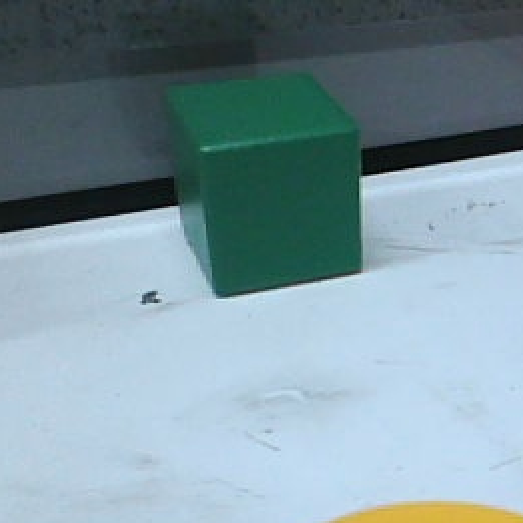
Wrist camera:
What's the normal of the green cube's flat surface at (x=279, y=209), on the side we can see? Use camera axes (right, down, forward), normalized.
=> [0.24, 0.47, -0.85]
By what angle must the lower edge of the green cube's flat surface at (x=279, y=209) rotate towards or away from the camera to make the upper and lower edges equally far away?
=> Turn it 26 degrees towards the camera
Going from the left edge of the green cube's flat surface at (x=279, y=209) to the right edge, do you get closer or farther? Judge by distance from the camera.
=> Farther
